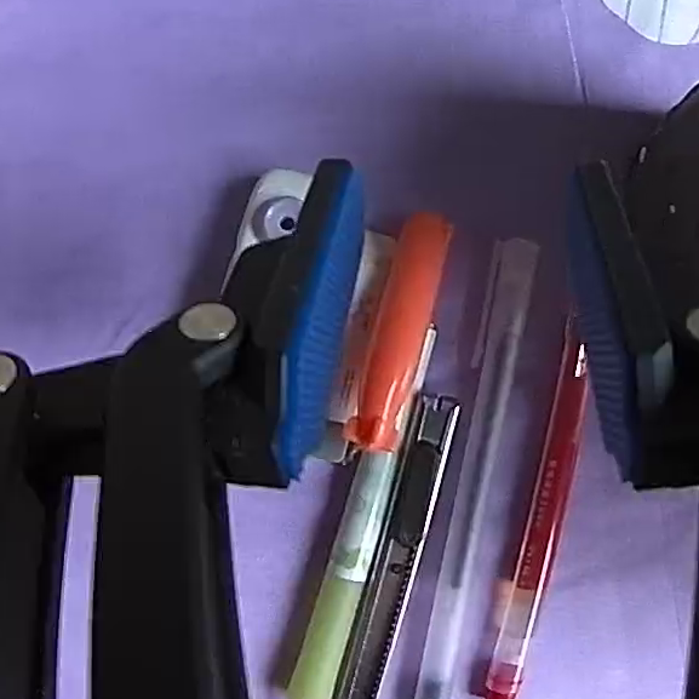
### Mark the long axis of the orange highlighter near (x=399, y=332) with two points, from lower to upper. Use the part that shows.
(x=367, y=451) and (x=431, y=211)

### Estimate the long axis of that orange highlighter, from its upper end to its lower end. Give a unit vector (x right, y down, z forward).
x=-0.27, y=0.92, z=-0.28

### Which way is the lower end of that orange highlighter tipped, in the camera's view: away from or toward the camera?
Toward the camera

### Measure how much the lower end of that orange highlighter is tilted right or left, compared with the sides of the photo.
Left by 15°

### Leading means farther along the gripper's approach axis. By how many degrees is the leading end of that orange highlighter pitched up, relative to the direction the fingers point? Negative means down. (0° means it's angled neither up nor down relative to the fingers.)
29

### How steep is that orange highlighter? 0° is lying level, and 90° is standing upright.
11°

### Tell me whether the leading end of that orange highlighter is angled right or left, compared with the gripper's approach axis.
Right

